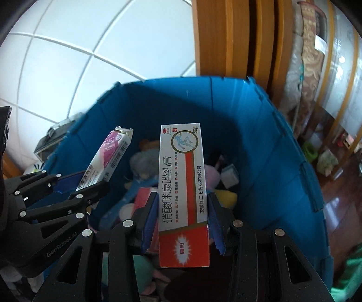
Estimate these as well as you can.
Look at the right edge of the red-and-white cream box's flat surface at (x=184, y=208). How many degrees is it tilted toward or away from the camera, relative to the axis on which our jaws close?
Toward by 4°
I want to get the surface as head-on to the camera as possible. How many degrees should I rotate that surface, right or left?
Turn it right by 4°
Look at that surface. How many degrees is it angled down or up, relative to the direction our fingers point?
Up by 40°
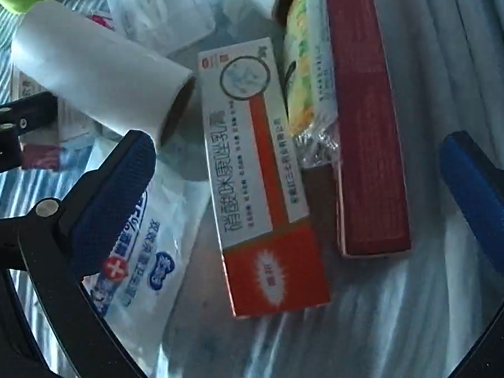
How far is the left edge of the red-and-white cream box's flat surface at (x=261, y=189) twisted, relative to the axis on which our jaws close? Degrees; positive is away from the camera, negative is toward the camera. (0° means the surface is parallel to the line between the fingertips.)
4
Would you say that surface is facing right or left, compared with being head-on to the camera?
Left
